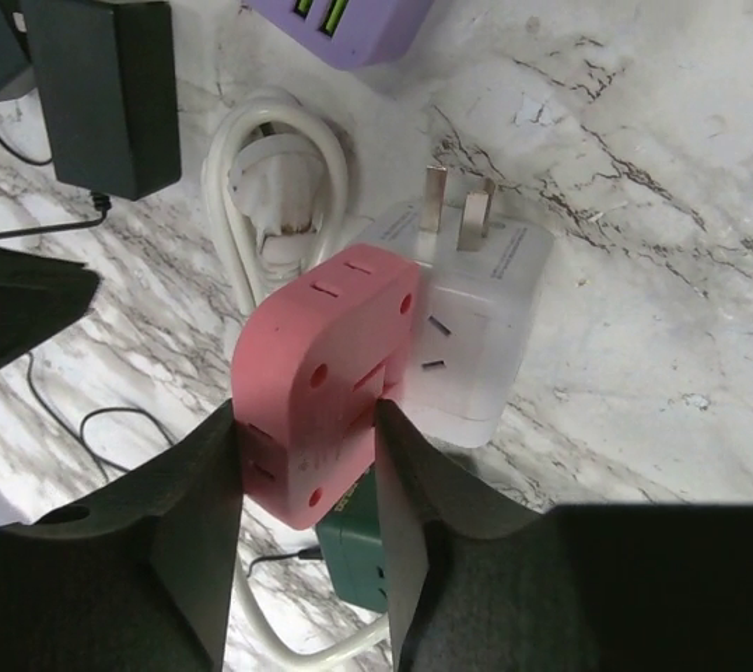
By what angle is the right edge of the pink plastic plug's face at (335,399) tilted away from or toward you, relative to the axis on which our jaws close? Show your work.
Normal (right, down, forward): (0.83, 0.37, -0.42)
Line between the fingertips: (1.00, 0.00, 0.07)
Result: Away by 53°.

